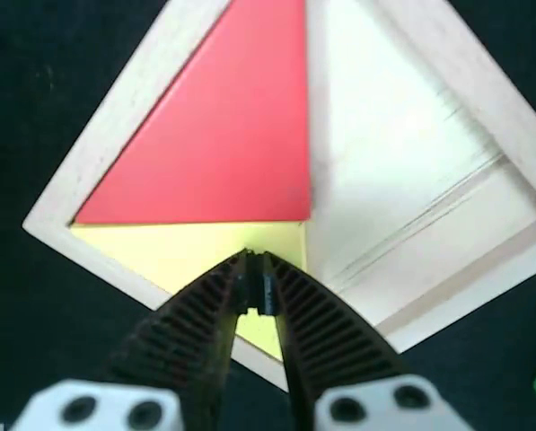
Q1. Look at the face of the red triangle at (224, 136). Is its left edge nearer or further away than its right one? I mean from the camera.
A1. further away

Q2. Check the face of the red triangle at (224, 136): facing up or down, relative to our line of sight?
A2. down

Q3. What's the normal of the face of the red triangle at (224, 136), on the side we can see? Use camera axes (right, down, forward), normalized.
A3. (-0.08, 0.54, -0.84)

